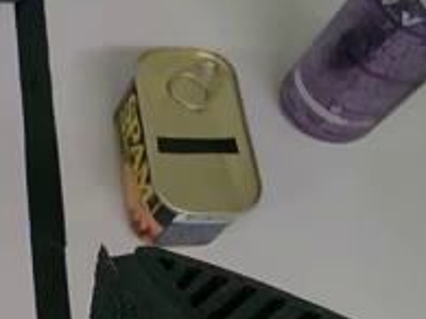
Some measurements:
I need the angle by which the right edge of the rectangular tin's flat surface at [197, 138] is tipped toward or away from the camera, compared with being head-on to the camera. Away by 23°.
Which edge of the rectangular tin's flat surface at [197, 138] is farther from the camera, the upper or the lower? Upper.
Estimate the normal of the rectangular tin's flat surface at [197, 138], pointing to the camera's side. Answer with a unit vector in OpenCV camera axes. [0.35, -0.48, -0.80]
